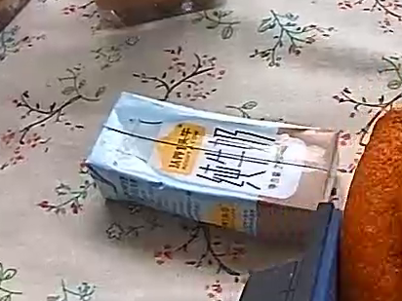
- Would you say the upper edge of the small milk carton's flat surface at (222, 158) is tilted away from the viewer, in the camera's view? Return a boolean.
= true
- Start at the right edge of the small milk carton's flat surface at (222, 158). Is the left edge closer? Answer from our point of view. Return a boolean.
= false
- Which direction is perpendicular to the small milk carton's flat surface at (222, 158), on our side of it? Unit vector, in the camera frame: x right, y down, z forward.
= x=-0.19, y=-0.55, z=-0.81
